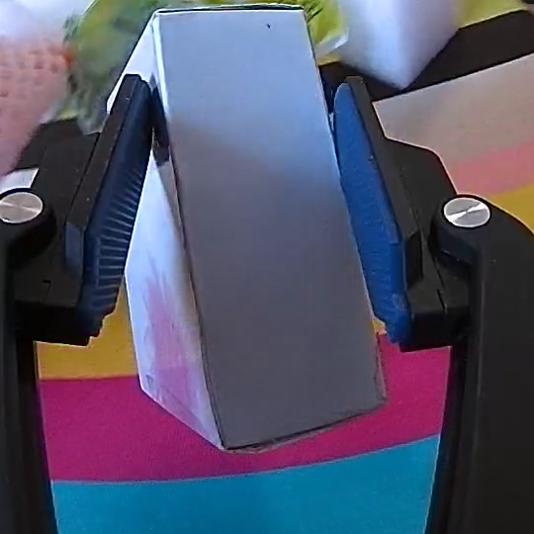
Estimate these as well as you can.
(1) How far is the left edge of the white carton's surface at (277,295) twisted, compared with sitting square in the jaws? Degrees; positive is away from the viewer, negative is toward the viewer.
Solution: -14
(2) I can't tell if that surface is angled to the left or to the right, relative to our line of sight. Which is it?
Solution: Right
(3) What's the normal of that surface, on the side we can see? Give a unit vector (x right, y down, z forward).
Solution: (0.27, -0.07, -0.96)
